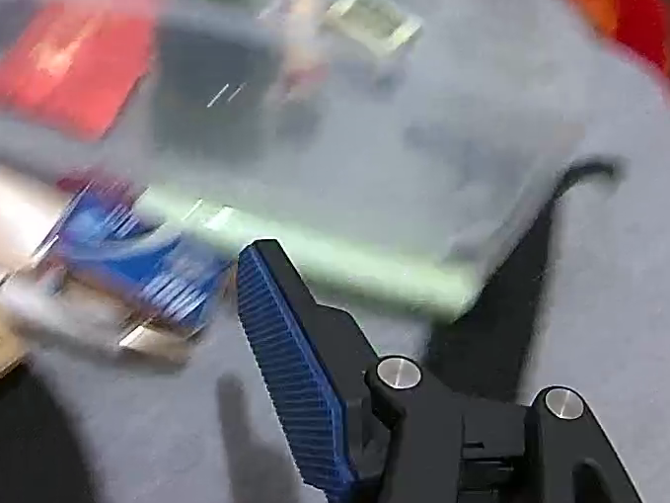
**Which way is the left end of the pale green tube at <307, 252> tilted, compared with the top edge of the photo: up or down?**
up

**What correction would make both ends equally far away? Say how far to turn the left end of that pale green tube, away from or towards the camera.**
turn it 5 degrees away from the camera

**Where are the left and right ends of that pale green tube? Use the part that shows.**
<139, 195> and <475, 303>

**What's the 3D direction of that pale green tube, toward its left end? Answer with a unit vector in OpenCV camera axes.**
(-0.94, -0.31, -0.13)

